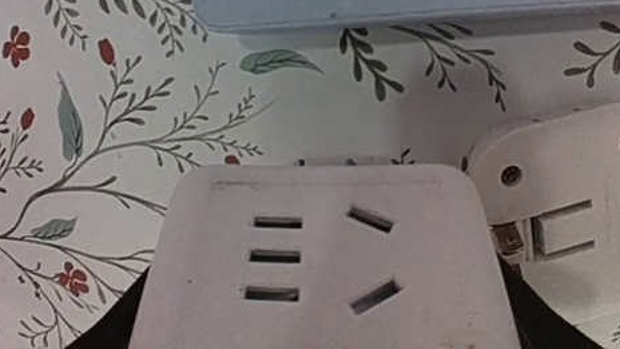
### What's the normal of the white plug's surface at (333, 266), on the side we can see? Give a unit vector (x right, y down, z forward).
x=0.01, y=-0.63, z=-0.78

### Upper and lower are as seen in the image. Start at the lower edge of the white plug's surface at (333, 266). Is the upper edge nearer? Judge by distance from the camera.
no

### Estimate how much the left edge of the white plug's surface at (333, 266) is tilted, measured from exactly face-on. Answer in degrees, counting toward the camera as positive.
3

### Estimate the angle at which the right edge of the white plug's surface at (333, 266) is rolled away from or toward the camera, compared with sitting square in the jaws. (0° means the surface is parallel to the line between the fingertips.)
2° away

